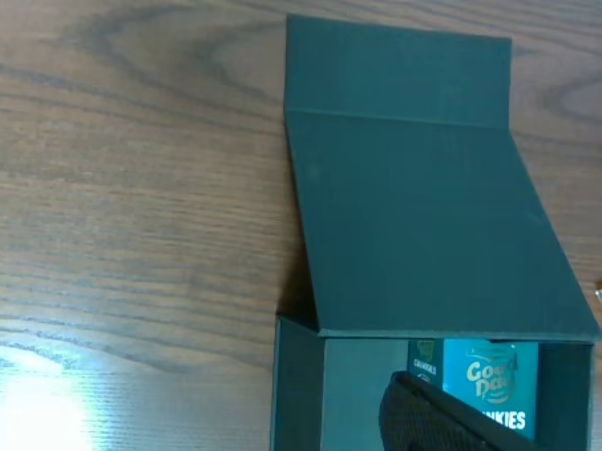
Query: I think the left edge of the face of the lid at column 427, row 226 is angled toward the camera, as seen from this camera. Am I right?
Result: yes
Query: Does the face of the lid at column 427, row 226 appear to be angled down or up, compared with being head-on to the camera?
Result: up
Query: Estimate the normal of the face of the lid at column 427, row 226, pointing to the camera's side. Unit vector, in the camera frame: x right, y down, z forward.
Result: x=0.34, y=-0.50, z=-0.80
